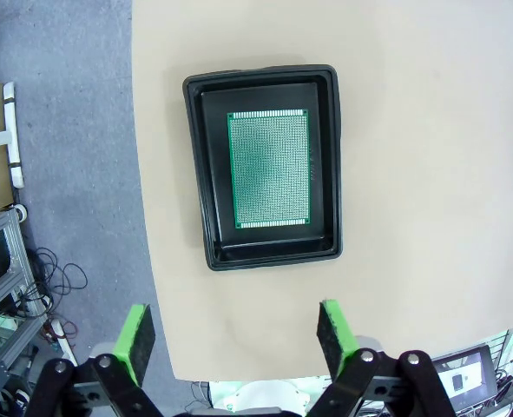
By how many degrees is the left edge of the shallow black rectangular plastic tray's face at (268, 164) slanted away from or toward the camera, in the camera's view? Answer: 5° toward
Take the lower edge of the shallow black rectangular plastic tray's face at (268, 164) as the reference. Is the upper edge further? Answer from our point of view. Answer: no
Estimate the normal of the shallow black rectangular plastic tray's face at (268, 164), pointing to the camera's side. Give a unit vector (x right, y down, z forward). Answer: [0.05, 0.30, -0.95]
